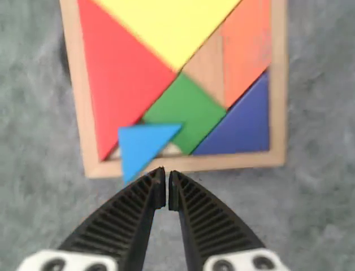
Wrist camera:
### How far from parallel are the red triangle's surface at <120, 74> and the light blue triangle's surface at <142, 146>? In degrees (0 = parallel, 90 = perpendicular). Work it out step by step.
Normal (right, down, forward): [0.02, 0.14, -0.99]
Other normal: [0.04, 0.15, -0.99]
Result: 1°.

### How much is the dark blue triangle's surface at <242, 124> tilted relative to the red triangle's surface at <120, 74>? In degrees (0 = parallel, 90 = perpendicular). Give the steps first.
Normal (right, down, forward): [0.07, 0.18, -0.98]
Other normal: [0.02, 0.14, -0.99]
Result: 4°.

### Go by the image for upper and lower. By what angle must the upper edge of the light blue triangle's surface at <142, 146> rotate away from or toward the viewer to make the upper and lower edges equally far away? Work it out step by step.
Normal (right, down, forward): [0.04, 0.15, -0.99]
Result: Turn it 11° away from the viewer.

